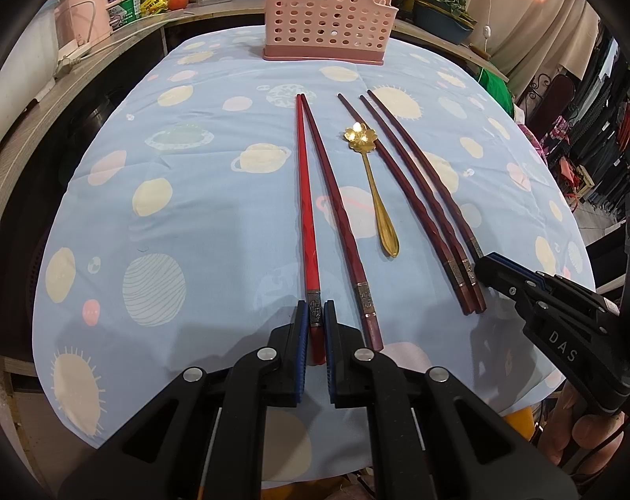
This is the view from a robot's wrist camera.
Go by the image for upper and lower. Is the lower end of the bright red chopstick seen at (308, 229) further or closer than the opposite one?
closer

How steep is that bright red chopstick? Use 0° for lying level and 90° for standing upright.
0 degrees

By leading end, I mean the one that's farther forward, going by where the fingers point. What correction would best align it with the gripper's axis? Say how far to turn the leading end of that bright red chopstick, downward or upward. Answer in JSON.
{"turn": "down", "degrees": 50}

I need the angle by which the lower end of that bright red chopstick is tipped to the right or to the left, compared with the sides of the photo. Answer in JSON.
{"direction": "right", "degrees": 4}

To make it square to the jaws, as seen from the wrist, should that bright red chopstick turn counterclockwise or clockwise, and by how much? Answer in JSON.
{"turn": "CW", "degrees": 6}

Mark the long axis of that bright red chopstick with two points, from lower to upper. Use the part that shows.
(319, 364) and (298, 94)

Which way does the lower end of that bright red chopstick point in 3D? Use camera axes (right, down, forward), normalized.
[0.08, 0.91, -0.40]

